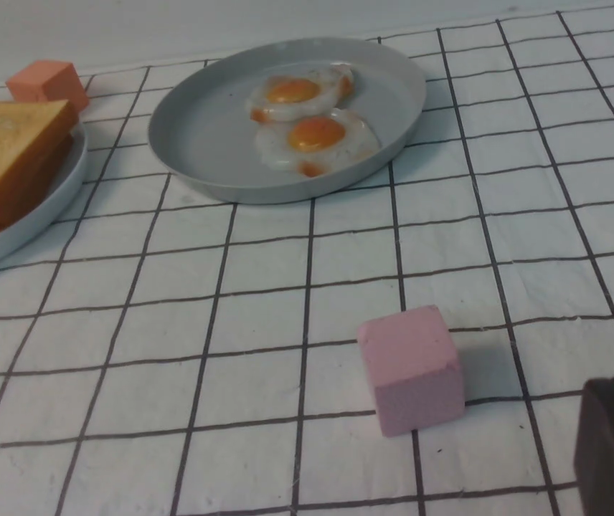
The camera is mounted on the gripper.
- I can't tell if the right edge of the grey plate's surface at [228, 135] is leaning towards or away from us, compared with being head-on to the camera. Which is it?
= Towards us.
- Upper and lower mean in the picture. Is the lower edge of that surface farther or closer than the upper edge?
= Closer.
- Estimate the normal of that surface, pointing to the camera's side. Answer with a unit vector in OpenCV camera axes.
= [-0.25, -0.71, -0.66]
